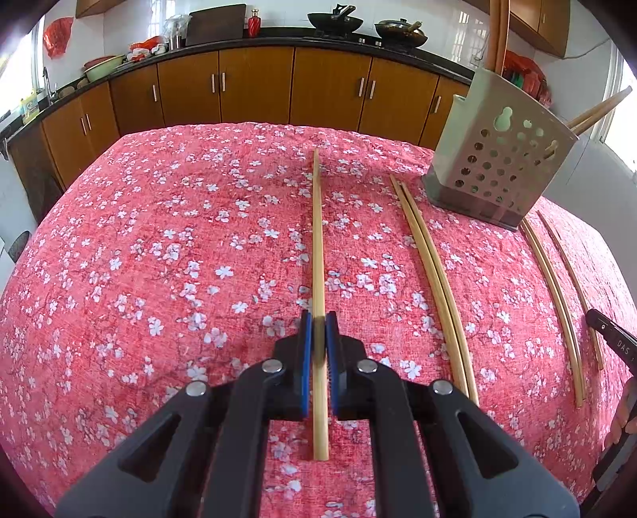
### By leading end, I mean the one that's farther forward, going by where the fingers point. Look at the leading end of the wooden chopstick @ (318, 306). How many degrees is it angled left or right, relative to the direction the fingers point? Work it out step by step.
Ends: upper (316, 149); lower (321, 460)
Axis, lower to upper (right, down, forward): [-0.01, -0.78, 0.63]
Fingers: [-0.01, -0.26, 0.97]
Result: 1° left

